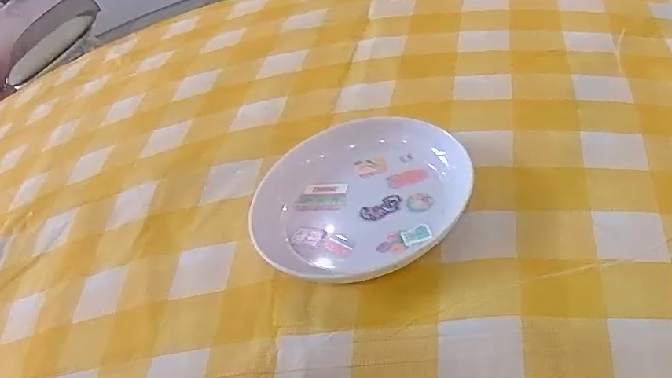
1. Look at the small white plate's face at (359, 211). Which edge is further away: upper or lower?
the upper edge
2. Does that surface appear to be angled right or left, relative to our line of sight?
left
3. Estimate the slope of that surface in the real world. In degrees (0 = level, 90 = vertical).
1°
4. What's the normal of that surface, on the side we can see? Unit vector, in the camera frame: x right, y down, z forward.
x=-0.23, y=-0.70, z=-0.68
